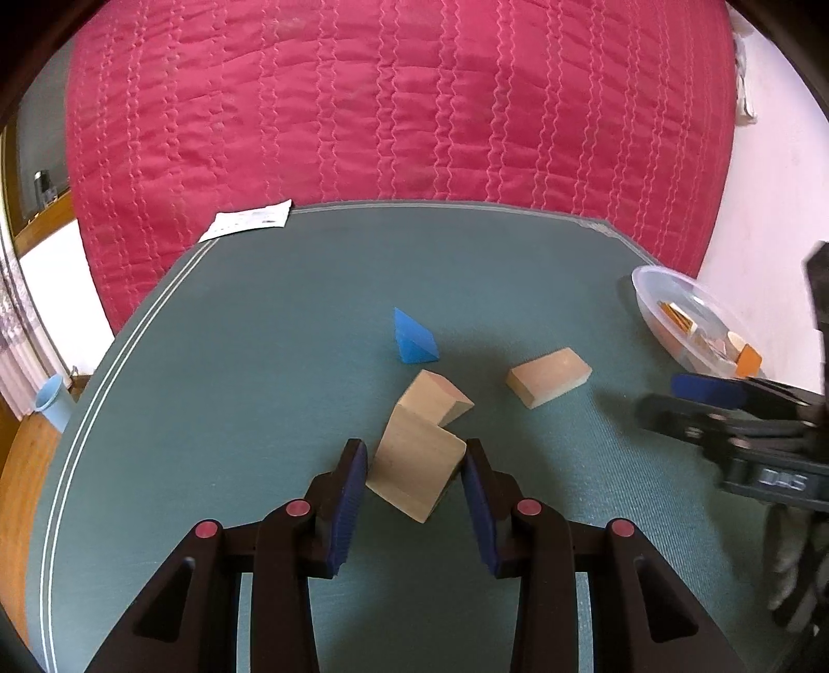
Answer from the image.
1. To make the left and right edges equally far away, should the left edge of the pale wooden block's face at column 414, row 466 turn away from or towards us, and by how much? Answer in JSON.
{"turn": "towards", "degrees": 26}
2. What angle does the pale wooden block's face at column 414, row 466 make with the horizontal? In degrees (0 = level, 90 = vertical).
54 degrees
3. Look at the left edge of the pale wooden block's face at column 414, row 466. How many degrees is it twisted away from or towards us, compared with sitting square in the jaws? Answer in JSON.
{"direction": "away", "degrees": 25}
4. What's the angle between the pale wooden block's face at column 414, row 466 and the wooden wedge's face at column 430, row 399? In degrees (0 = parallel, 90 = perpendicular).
16 degrees
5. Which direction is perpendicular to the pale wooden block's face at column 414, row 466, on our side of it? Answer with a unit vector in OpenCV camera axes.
(-0.41, -0.03, -0.91)
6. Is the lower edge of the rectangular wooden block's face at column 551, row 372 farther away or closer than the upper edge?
closer
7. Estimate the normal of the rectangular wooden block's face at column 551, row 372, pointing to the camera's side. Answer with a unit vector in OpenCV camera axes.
(0.06, -0.72, -0.69)
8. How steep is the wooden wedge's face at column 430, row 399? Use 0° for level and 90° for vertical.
47 degrees
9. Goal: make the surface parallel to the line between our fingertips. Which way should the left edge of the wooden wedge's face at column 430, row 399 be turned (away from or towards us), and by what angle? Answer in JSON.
{"turn": "towards", "degrees": 33}
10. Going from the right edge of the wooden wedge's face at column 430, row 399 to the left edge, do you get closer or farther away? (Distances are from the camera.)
farther away
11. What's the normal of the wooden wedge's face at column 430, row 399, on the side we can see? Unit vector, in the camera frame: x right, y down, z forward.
(-0.54, -0.25, -0.80)
